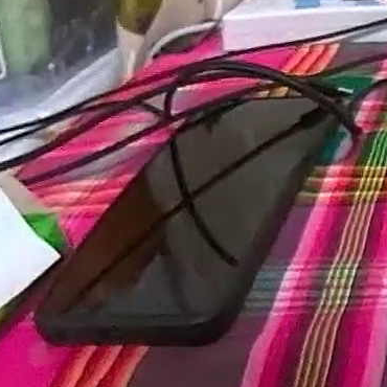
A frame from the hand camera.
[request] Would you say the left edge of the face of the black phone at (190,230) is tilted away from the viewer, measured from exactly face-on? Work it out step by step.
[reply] Normal (right, down, forward): [-0.20, -0.87, -0.46]
Result: Yep.
